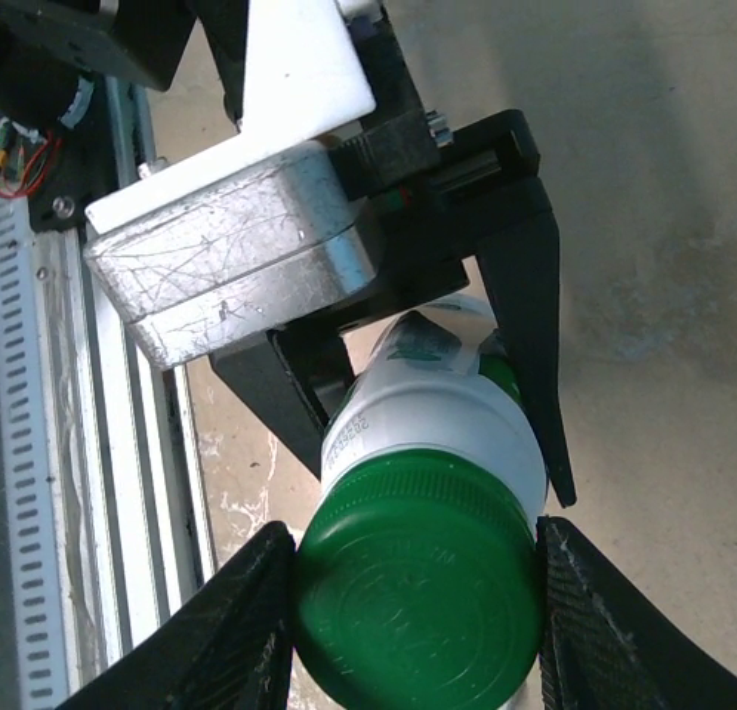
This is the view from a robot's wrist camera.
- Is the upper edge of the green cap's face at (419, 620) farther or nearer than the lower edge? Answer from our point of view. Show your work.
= Normal (right, down, forward): x=-0.12, y=0.15, z=-0.98
Result: Nearer
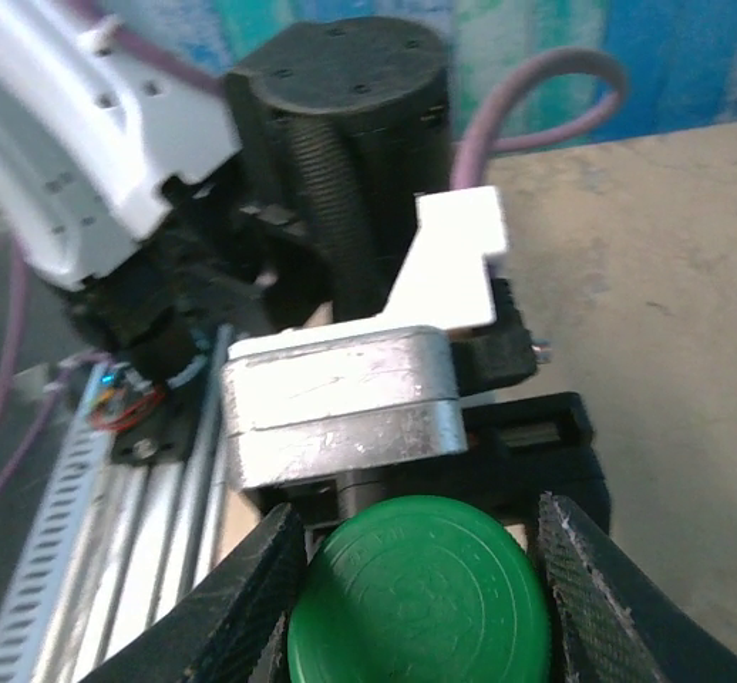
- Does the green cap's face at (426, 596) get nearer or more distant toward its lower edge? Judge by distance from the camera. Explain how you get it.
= Normal (right, down, forward): x=-0.11, y=-0.55, z=-0.83
Result: Nearer
